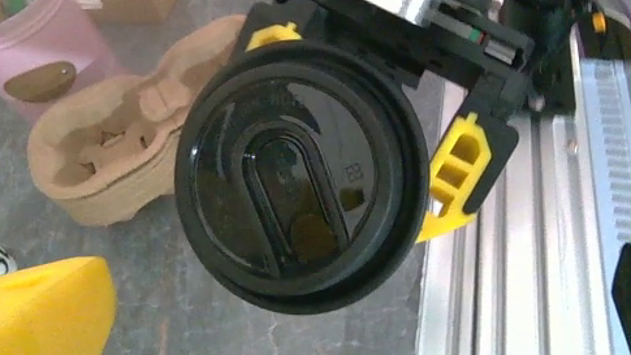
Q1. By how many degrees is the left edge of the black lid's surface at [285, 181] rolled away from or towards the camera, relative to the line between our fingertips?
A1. Away by 10°

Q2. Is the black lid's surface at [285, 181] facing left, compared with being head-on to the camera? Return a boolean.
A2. True

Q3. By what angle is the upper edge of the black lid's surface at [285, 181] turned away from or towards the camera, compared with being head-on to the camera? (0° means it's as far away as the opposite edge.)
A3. Towards by 13°

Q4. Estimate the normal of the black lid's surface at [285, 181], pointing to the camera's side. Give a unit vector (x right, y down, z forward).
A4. x=-0.28, y=0.21, z=-0.94

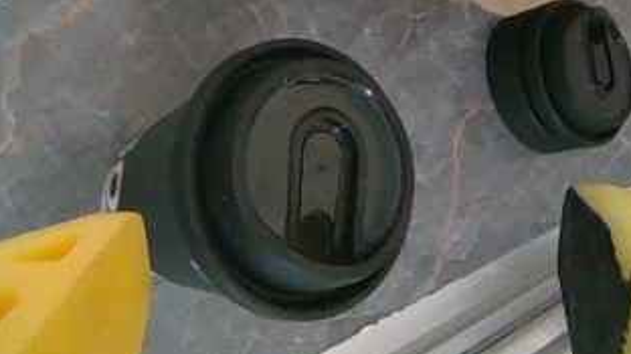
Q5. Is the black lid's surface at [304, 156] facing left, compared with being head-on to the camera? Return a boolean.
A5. False

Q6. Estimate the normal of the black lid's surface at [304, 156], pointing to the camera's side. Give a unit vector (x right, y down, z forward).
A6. x=0.59, y=-0.12, z=-0.80

